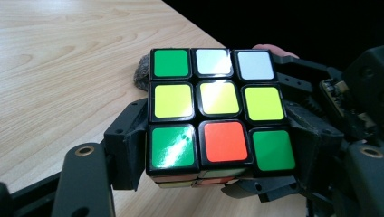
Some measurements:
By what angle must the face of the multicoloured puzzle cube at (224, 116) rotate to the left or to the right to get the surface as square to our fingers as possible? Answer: turn it left by 4 deg
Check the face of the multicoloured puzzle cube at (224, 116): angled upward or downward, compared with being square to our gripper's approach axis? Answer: up
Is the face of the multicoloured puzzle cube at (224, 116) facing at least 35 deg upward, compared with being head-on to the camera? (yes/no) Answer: no
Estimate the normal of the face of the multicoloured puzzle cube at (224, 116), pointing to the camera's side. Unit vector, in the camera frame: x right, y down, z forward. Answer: (0.06, -0.39, -0.92)
